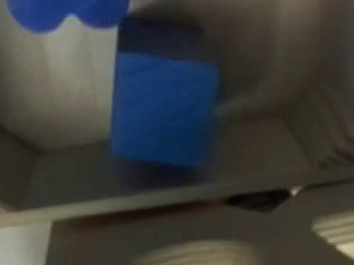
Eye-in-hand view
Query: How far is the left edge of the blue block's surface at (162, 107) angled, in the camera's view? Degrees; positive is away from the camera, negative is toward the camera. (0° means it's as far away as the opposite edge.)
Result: -1
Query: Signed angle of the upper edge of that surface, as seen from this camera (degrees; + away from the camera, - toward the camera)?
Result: -13
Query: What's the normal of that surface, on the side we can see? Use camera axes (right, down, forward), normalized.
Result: [0.04, 0.26, -0.97]
